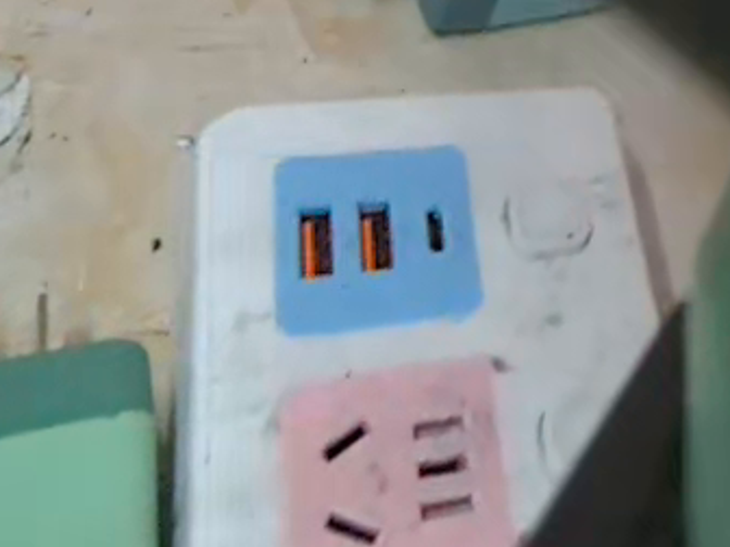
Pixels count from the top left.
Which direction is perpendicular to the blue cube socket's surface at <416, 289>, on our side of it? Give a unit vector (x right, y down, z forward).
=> (0.15, -0.57, -0.81)
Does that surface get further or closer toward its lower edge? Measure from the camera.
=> Closer
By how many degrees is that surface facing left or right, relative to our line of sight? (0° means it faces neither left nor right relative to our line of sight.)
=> 12° right
